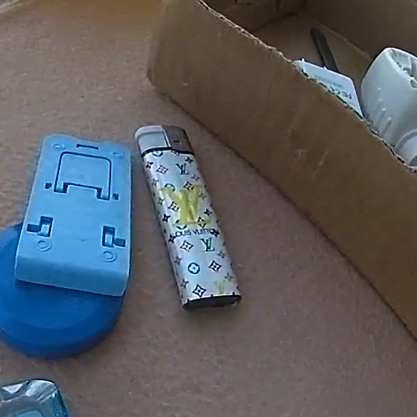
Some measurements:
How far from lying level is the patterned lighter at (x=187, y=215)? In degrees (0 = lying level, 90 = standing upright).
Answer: 0°.
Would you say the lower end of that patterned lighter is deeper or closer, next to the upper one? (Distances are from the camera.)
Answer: Closer.
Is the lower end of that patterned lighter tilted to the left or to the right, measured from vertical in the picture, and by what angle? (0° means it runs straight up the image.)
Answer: Right by 17°.
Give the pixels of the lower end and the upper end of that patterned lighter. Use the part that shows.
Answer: (x=213, y=309) and (x=157, y=122)
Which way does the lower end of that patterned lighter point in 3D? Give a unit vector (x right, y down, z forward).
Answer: (0.26, 0.82, -0.52)
